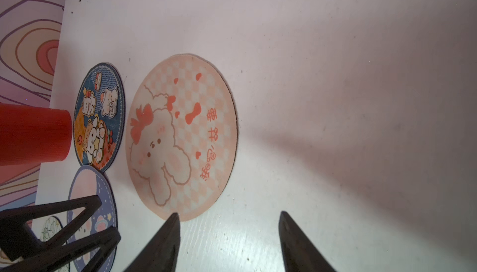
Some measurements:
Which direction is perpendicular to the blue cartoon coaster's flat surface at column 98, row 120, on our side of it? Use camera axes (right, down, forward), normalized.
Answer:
[-0.45, -0.03, -0.89]
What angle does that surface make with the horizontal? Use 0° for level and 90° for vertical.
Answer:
0 degrees
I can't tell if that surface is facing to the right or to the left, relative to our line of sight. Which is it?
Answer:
left
